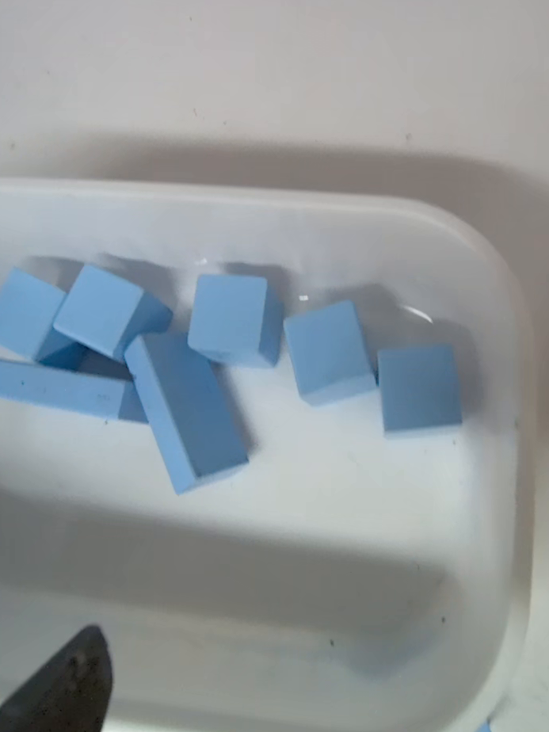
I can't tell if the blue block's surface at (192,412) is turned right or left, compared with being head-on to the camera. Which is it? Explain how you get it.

Normal (right, down, forward): [0.59, -0.48, -0.65]
Result: Right.

